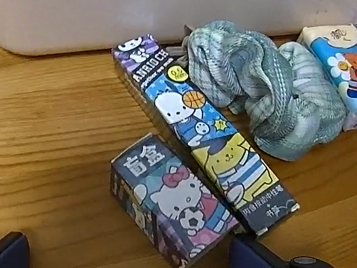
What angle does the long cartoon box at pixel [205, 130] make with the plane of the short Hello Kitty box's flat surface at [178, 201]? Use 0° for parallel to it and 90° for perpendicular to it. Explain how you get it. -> Ends: upper [125, 39]; lower [281, 224]
Axis, lower to upper (right, down, forward): (-0.59, -0.72, 0.37)
Other normal: (0.14, -0.53, -0.83)
Result: 1°
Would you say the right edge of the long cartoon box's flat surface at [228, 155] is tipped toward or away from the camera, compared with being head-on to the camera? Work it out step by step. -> Normal (right, down, forward): (0.11, -0.50, -0.86)
Result: away from the camera
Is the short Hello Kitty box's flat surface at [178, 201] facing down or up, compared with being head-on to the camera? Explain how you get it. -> Normal (right, down, forward): (0.14, -0.53, -0.83)
Result: up
